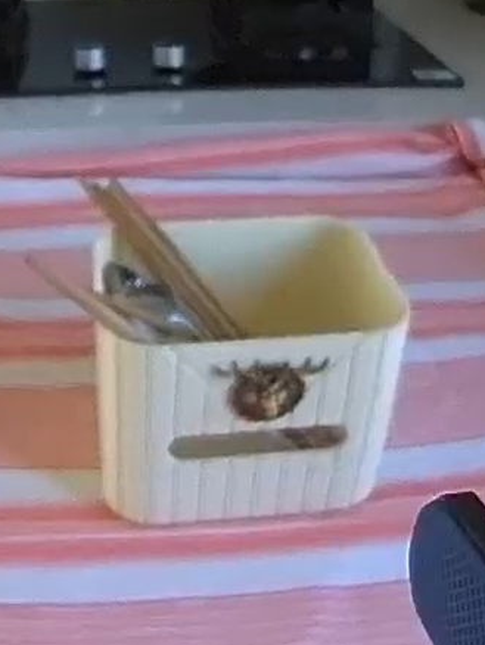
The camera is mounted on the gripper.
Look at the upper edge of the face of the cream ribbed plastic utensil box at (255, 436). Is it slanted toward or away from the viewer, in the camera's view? toward the viewer
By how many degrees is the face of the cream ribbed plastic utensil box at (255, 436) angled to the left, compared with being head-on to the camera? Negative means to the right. -14
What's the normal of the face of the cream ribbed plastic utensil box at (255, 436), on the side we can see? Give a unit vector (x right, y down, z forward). [0.17, 0.56, -0.81]
